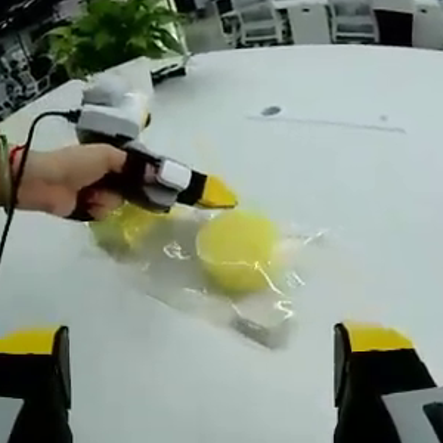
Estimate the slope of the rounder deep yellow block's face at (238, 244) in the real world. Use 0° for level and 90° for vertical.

3°

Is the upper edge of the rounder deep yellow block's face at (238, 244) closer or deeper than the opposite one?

Deeper

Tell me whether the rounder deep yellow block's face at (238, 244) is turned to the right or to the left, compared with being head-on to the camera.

Left

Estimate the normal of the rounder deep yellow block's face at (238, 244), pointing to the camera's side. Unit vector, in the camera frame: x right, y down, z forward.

(-0.26, -0.70, -0.67)

